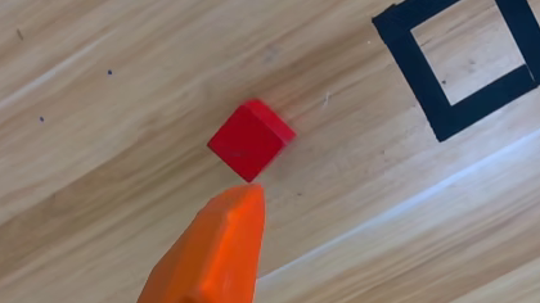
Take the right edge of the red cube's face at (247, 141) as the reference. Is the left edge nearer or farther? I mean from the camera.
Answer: farther
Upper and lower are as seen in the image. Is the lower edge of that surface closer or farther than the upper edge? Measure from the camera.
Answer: farther
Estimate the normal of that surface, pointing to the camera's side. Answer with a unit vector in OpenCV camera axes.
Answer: (-0.24, 0.17, -0.95)
